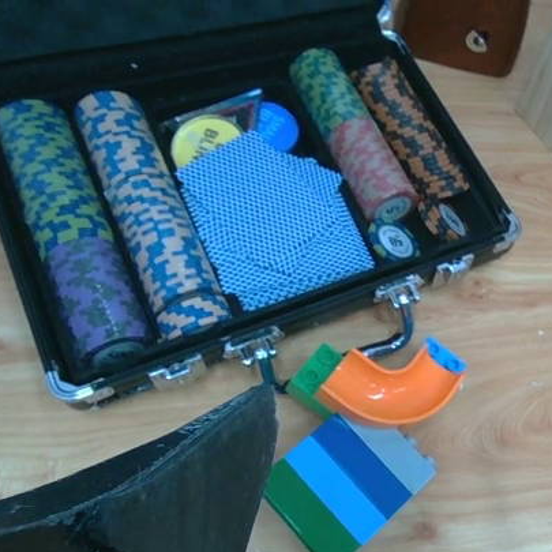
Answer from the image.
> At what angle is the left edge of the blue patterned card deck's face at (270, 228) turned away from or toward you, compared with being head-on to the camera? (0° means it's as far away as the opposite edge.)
Toward by 1 deg.
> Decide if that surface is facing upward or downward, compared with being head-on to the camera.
Up.
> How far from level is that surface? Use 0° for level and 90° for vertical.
3 deg.
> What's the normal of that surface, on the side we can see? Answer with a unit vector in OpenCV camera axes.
[0.01, -0.44, -0.90]
